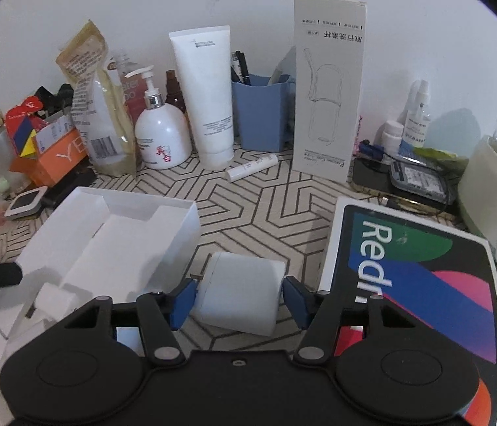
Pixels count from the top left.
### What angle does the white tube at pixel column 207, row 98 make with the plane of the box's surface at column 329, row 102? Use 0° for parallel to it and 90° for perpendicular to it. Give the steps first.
Ends: upper column 199, row 28; lower column 216, row 170
Axis, lower to upper (right, down, forward): (-0.04, -0.78, -0.62)
Other normal: (-0.47, 0.62, -0.63)
Result: 5 degrees.

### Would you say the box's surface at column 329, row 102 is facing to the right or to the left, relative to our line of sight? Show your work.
Normal (right, down, forward): (-0.47, 0.62, -0.63)
Result: To the left.

